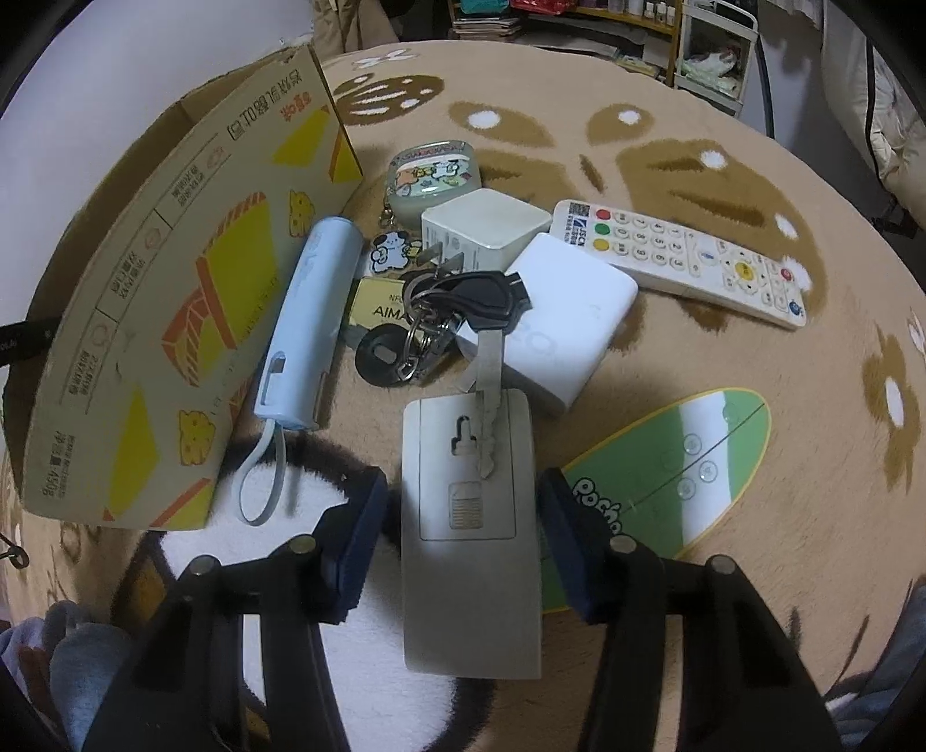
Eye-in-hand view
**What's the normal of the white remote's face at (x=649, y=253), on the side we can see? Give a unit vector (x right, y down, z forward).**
(-0.16, -0.38, -0.91)

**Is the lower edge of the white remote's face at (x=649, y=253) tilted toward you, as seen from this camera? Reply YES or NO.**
YES

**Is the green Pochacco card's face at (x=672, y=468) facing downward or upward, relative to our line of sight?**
upward

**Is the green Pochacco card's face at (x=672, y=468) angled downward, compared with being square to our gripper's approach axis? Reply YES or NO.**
NO

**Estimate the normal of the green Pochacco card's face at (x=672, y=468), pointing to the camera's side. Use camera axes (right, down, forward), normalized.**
(-0.22, -0.38, -0.90)

